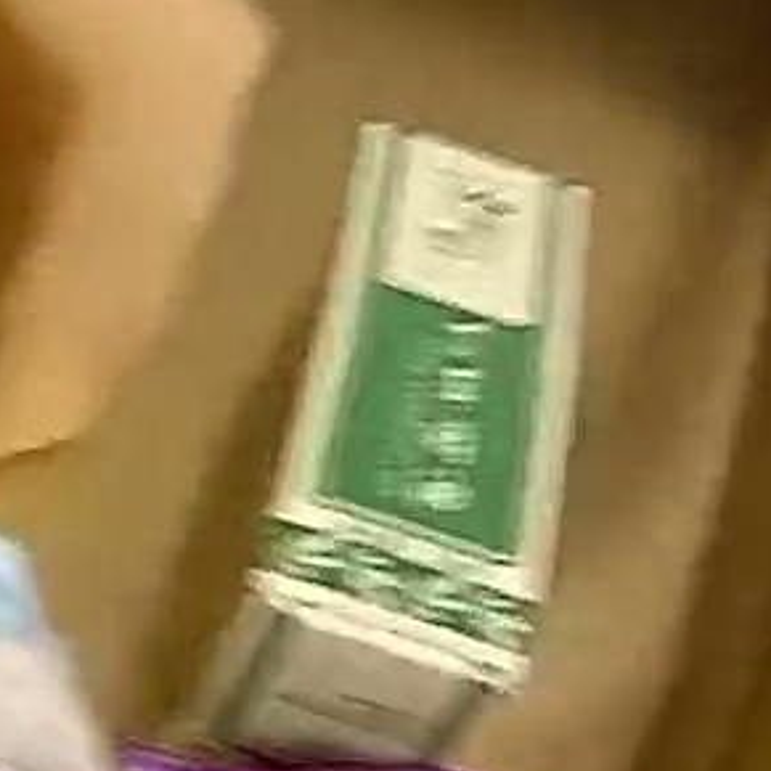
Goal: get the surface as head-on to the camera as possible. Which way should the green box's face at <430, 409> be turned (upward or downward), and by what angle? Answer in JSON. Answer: {"turn": "down", "degrees": 37}
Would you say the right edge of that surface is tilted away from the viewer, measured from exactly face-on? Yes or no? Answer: Yes
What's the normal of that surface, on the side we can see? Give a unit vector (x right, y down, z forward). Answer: (0.32, -0.58, -0.75)
